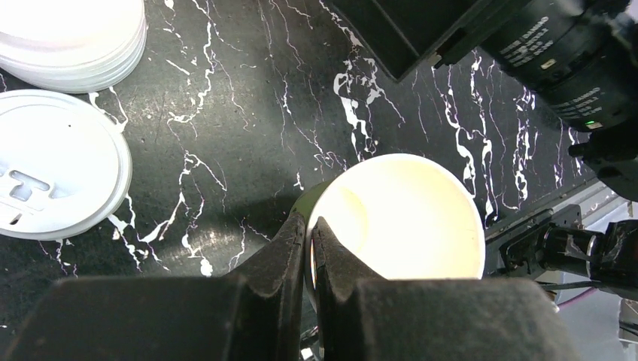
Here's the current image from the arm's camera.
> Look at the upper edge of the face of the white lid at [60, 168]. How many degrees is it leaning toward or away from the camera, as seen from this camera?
away from the camera by 4 degrees
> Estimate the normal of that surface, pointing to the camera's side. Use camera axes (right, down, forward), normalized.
[0.49, -0.03, -0.87]
